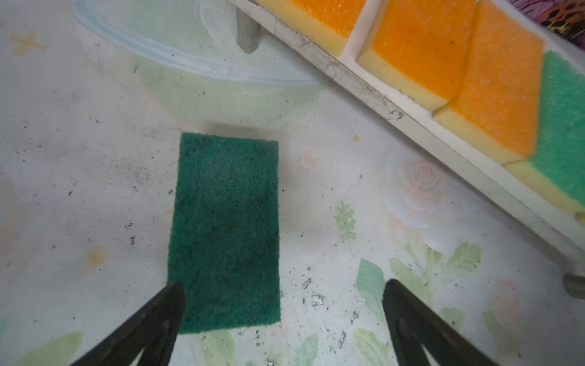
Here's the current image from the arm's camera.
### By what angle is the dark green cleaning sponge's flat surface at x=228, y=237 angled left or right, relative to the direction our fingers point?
17 degrees right

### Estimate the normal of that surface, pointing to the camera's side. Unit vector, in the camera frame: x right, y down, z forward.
[0.27, -0.20, -0.94]

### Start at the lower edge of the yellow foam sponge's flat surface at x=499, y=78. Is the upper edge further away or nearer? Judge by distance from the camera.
further away

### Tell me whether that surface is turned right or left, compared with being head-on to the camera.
right

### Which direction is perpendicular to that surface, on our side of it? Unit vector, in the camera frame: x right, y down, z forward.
[0.24, -0.15, -0.96]

